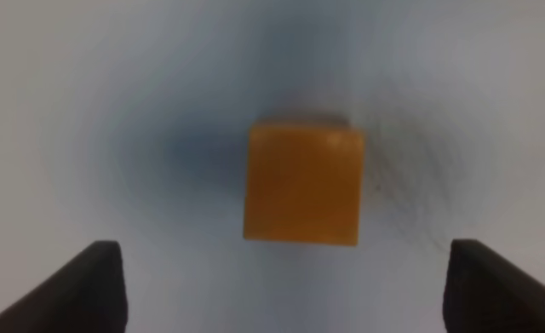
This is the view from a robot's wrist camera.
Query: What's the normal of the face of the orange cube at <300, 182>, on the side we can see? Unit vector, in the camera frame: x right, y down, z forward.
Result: x=-0.08, y=0.13, z=-0.99
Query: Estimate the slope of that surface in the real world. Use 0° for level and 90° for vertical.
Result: 2 deg
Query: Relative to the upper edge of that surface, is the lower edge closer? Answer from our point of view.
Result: nope
